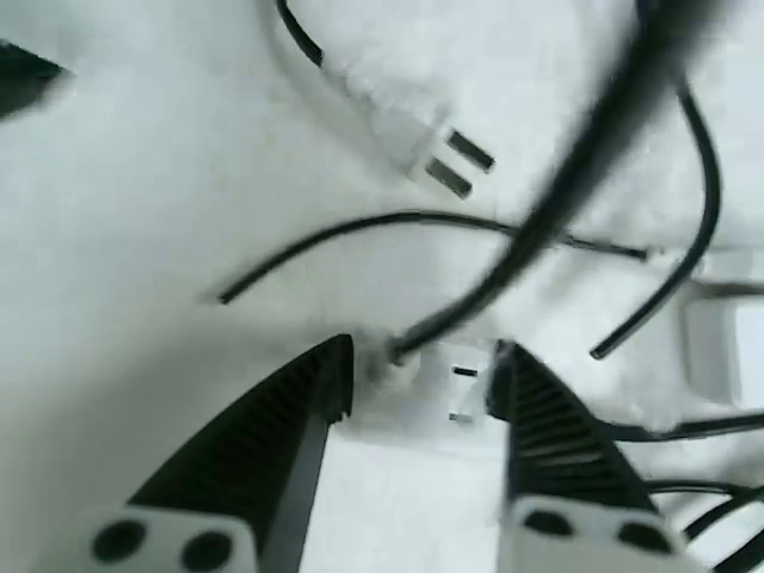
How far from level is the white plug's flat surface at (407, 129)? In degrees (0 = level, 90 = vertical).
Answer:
2 deg
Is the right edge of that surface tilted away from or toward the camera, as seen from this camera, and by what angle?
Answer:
Away by 6 deg
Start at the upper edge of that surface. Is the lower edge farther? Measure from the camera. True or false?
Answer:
False
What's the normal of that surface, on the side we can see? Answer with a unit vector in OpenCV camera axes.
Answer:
[0.05, -0.09, -1.00]
